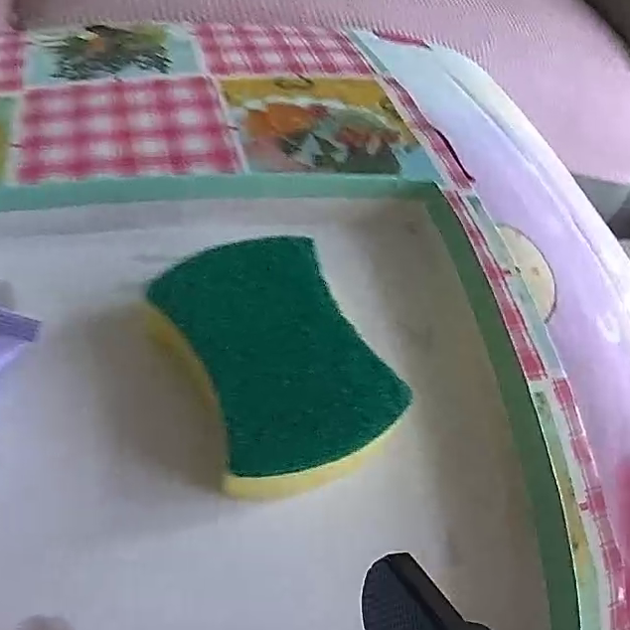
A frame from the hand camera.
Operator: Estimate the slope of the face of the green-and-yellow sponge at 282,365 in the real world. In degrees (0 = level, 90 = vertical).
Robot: 1°
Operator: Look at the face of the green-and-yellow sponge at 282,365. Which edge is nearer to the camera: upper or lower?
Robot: Lower
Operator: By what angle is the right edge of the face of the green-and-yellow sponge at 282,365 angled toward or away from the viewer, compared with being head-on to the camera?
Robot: Away by 12°
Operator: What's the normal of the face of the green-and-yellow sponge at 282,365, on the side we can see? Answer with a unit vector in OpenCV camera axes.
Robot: x=0.21, y=-0.59, z=-0.78
